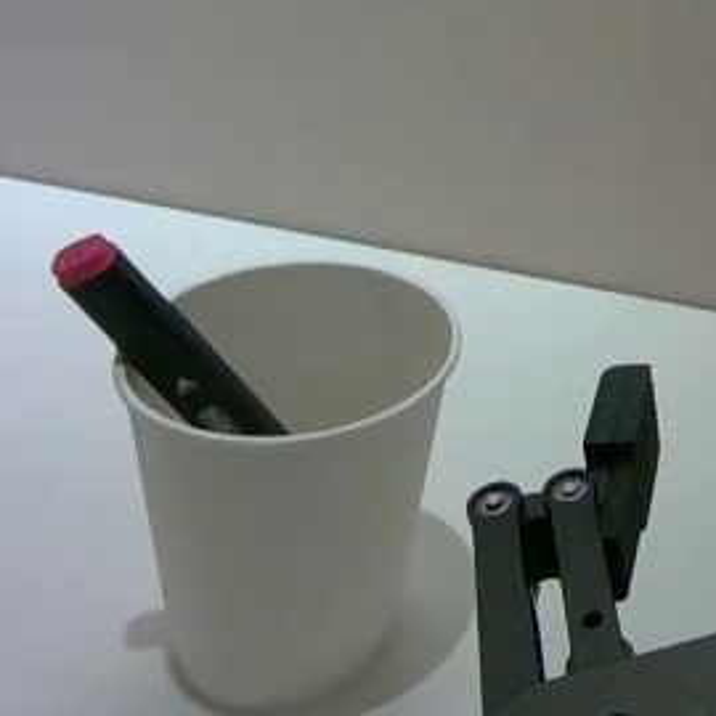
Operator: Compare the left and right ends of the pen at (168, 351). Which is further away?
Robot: the right end
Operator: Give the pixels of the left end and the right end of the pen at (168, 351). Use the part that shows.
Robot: (64, 248) and (266, 449)
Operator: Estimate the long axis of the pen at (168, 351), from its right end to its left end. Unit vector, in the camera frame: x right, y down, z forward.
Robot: x=-0.54, y=-0.66, z=-0.52
